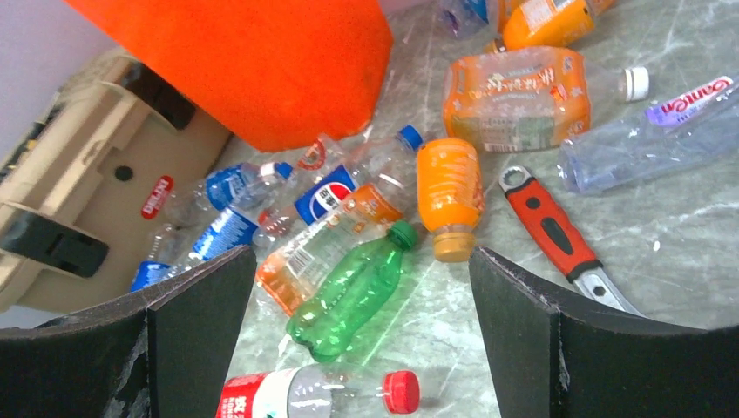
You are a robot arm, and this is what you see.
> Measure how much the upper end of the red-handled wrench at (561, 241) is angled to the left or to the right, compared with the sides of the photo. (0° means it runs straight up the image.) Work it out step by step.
Ends: upper (504, 170); lower (627, 324)
Result: left by 39 degrees
